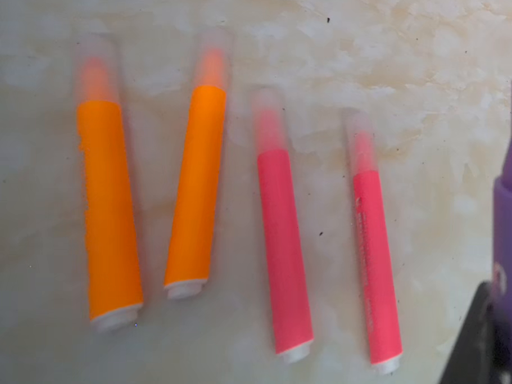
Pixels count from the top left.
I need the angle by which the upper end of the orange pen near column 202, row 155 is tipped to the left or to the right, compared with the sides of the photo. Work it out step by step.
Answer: Ends: upper column 221, row 28; lower column 183, row 297
Result: right by 8°
